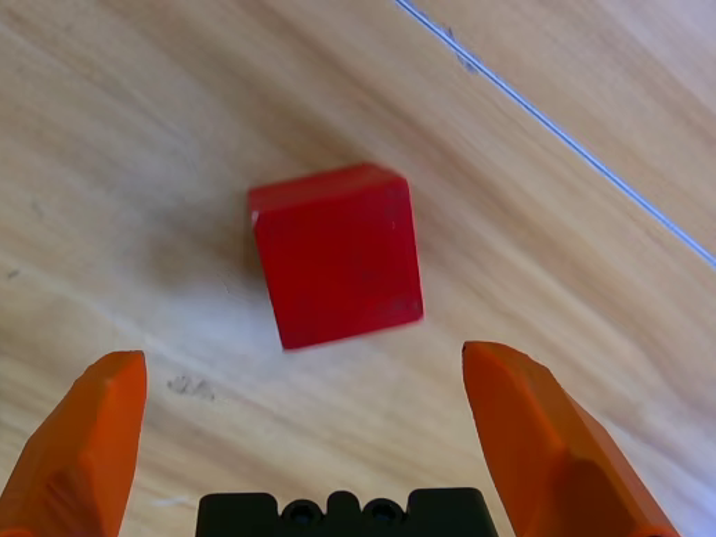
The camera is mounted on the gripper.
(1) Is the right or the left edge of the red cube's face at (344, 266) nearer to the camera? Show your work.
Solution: Normal (right, down, forward): [0.21, 0.29, -0.93]
Result: the left edge
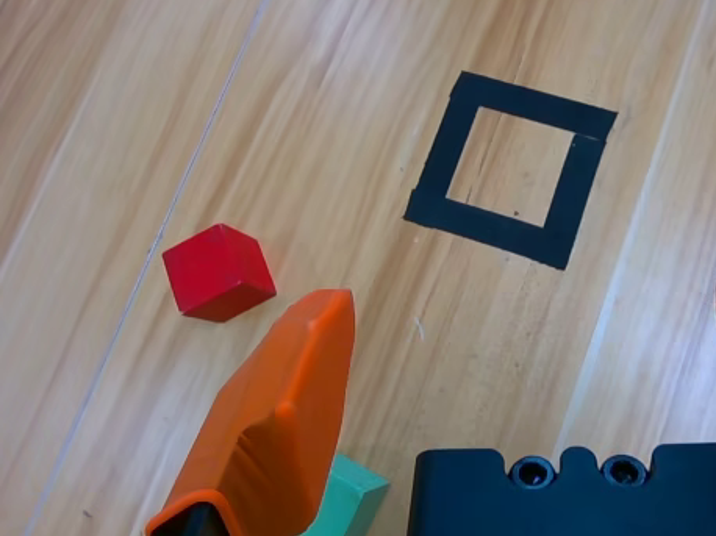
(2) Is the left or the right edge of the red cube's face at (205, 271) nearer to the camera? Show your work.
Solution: Normal (right, down, forward): [-0.37, -0.19, -0.91]
Result: the right edge
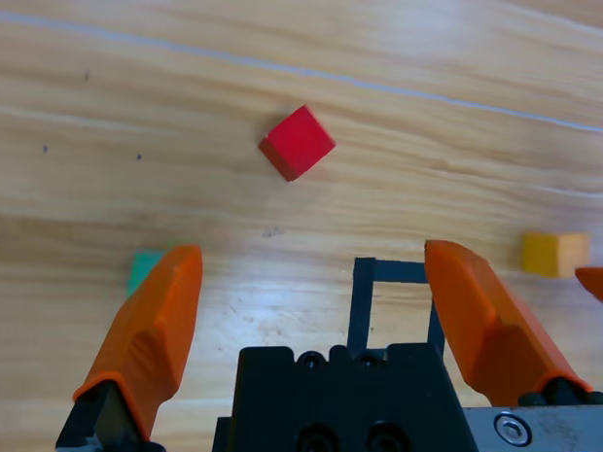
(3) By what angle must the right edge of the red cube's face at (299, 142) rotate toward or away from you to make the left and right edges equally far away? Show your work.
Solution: Normal (right, down, forward): [0.23, 0.02, -0.97]
Result: turn it 13° toward me
